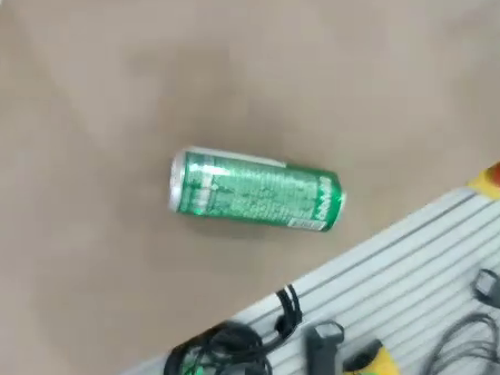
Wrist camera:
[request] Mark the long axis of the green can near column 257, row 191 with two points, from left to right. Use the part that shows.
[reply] column 170, row 176 and column 343, row 208
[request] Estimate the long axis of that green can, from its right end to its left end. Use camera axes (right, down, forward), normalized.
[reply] (-0.95, -0.17, -0.27)
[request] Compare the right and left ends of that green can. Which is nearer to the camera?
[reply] Left
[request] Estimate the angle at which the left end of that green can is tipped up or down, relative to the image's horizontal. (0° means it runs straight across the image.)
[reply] Up by 11 degrees
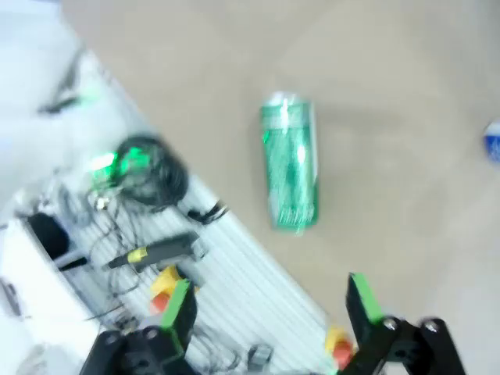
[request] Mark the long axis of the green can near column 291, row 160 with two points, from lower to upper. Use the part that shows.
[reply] column 296, row 230 and column 285, row 91
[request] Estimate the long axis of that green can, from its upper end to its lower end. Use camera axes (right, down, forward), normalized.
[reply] (0.11, 0.97, 0.24)
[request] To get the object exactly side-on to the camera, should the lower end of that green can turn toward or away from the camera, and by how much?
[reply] Turn it toward the camera by 10 degrees
